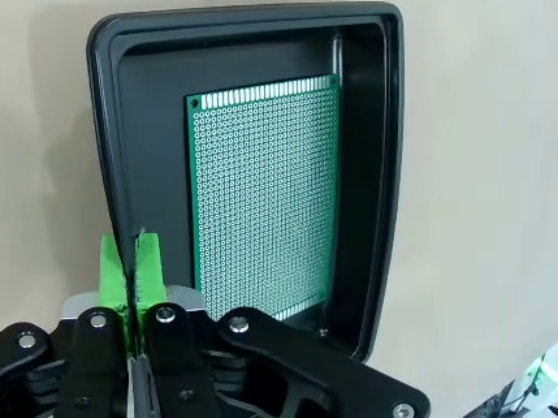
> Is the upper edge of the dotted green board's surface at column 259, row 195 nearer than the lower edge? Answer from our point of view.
Yes
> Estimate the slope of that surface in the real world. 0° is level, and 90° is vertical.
6°
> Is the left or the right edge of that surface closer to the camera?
The left edge
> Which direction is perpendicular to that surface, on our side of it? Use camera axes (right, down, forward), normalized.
[0.58, 0.34, -0.74]
